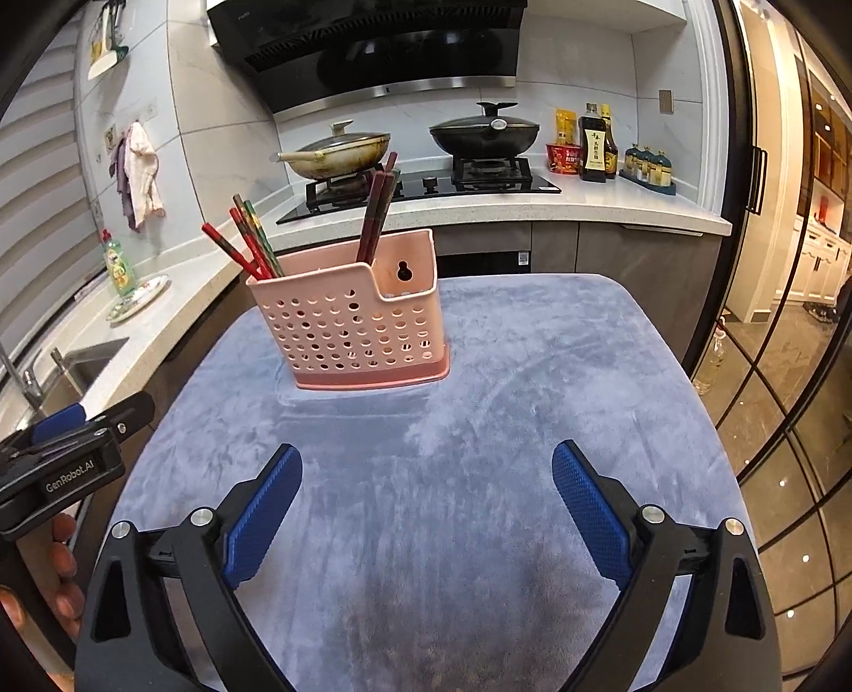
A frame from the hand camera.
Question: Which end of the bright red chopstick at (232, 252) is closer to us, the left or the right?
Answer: left

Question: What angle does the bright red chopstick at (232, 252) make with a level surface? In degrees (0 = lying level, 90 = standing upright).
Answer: 66°

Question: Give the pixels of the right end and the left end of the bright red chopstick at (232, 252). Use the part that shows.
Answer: (261, 279) and (203, 224)

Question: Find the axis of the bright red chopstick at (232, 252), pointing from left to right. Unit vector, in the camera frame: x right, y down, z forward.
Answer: (0.35, 0.48, 0.81)

